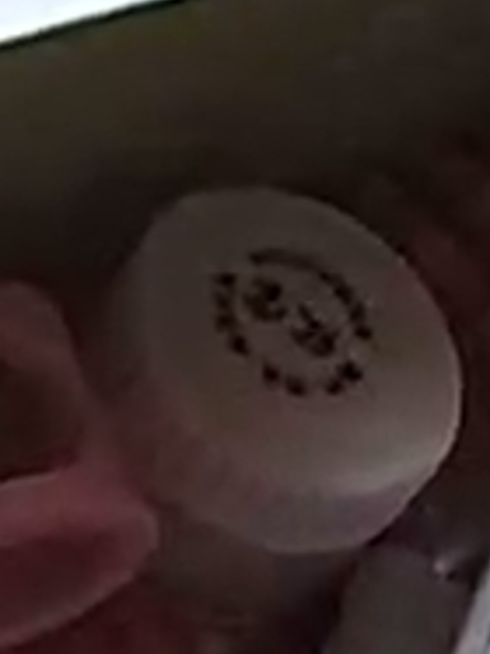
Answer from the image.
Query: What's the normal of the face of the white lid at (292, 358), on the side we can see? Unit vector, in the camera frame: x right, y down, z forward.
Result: (0.46, -0.54, -0.71)
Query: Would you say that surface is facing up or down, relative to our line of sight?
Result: Up.
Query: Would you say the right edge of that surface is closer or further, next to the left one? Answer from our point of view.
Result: Further.
